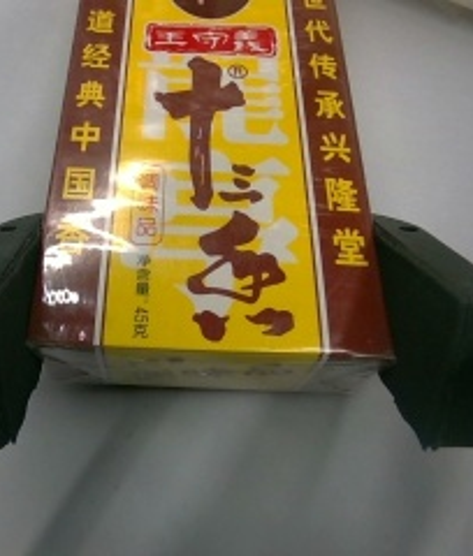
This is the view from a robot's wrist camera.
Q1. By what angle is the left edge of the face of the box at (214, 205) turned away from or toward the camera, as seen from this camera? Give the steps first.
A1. Normal (right, down, forward): x=0.12, y=-0.44, z=-0.89
Result: 6 deg toward the camera

